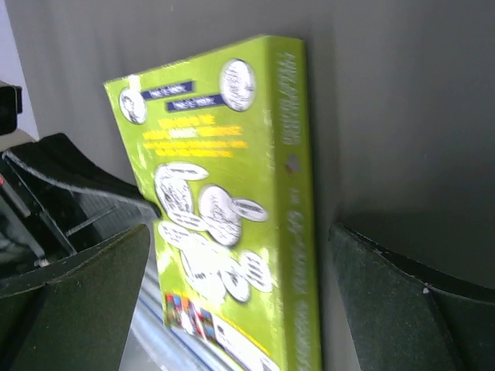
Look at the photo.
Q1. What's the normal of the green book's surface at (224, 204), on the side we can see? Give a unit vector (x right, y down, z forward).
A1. x=-0.70, y=0.24, z=-0.67

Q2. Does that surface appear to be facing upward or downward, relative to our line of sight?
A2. Down

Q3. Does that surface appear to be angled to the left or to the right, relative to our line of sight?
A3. Left

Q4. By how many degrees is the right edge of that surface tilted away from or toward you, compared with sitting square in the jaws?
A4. Toward by 45 degrees

